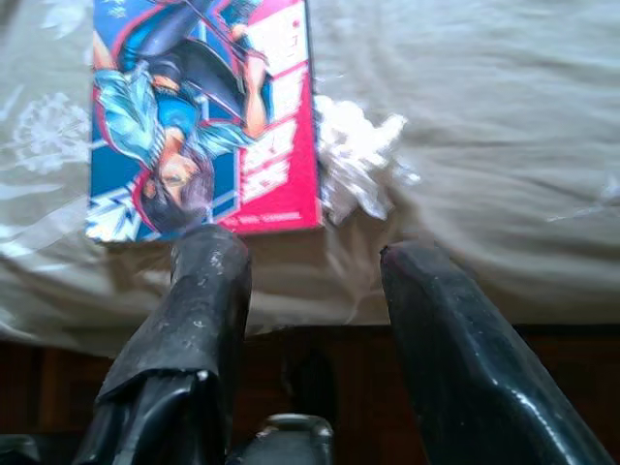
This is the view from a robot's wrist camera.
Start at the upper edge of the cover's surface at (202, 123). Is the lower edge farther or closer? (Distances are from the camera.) Closer
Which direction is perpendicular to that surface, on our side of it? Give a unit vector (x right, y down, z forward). (-0.03, -0.11, -0.99)
